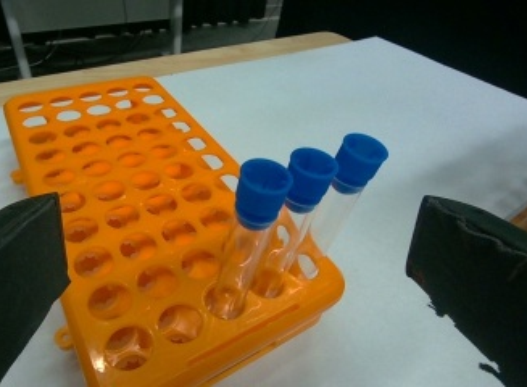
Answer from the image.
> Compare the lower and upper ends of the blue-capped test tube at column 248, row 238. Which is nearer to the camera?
The upper end.
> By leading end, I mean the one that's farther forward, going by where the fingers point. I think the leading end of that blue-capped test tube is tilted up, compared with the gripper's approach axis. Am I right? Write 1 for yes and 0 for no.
0
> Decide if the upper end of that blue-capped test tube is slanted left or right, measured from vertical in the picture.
Right.
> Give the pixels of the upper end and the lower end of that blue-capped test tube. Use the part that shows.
column 272, row 161 and column 223, row 319
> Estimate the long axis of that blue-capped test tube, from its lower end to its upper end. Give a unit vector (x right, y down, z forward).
(0.21, -0.68, -0.71)
